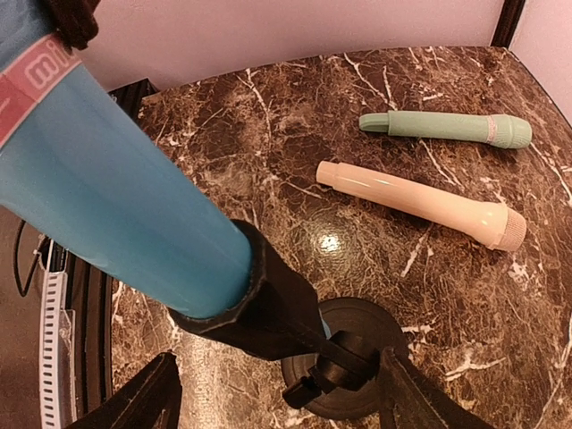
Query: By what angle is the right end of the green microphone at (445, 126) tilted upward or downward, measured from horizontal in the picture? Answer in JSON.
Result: {"direction": "down", "degrees": 4}
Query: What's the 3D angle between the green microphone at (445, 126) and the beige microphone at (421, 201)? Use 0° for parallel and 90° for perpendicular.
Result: 18°
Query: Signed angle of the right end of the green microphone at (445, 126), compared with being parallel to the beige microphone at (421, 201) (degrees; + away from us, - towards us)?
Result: 13
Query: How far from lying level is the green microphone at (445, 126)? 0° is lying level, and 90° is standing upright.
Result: 5°
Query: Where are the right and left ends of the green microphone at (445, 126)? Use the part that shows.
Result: (531, 135) and (359, 122)
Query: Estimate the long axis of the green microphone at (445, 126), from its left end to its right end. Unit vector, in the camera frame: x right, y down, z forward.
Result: [0.97, 0.04, -0.24]
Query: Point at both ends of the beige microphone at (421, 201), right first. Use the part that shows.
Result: (523, 239) and (317, 169)
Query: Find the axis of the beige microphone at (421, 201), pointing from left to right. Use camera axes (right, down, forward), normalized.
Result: [0.88, 0.31, -0.36]
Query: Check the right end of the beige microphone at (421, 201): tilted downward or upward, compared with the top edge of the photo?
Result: down
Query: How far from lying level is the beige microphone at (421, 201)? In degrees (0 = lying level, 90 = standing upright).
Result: 4°
